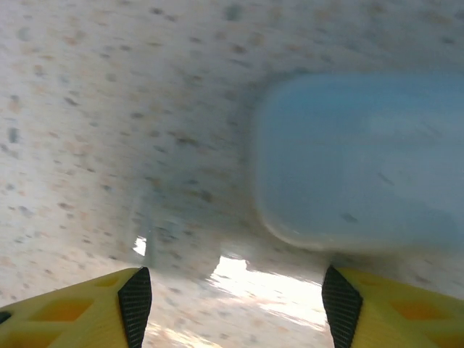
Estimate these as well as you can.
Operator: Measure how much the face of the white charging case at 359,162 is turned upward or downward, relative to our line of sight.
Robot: down by 11 degrees
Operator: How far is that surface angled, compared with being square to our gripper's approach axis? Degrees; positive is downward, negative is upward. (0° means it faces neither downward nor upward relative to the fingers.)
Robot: -13
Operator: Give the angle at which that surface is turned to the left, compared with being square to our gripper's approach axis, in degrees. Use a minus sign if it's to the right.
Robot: 9
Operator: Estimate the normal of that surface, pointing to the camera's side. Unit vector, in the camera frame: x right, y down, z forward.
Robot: (-0.16, 0.23, -0.96)
